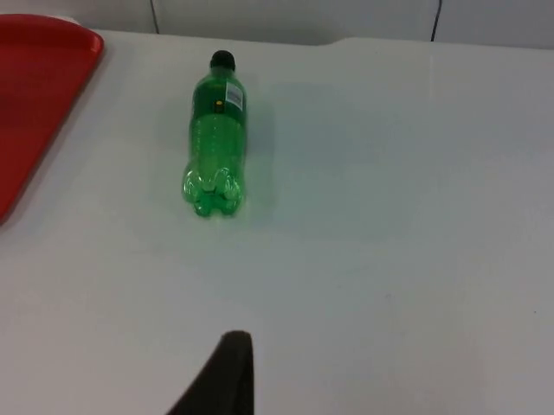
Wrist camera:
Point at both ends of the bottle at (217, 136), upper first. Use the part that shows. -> (222, 51) and (213, 217)
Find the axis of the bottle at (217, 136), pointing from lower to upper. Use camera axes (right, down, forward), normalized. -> [-0.02, -0.81, 0.58]
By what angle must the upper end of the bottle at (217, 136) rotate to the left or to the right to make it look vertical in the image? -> turn it 3° left
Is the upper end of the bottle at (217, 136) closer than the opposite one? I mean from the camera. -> no
